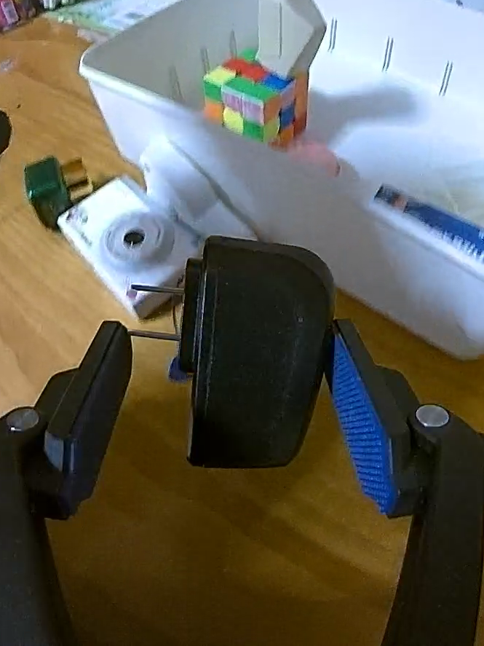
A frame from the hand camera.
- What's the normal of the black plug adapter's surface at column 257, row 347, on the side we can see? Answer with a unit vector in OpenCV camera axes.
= x=0.14, y=0.35, z=-0.93
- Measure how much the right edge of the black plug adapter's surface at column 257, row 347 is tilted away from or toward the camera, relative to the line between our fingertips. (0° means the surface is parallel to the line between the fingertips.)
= Away by 6 degrees.
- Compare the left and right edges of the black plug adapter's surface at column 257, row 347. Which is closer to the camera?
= Left.
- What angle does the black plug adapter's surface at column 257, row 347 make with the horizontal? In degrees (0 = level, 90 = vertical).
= 48 degrees.
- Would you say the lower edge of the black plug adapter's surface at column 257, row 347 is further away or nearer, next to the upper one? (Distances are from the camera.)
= Further away.
